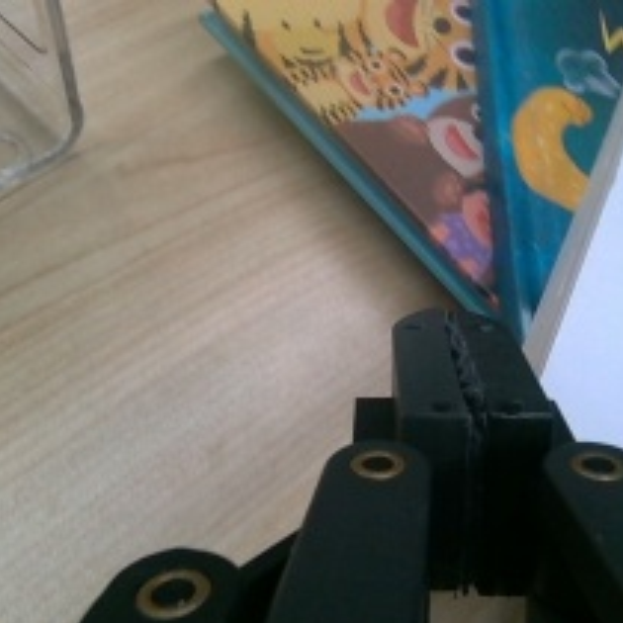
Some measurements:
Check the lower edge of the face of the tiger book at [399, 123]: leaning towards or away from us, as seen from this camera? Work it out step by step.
Normal (right, down, forward): [0.13, -0.45, -0.89]
Result: Towards
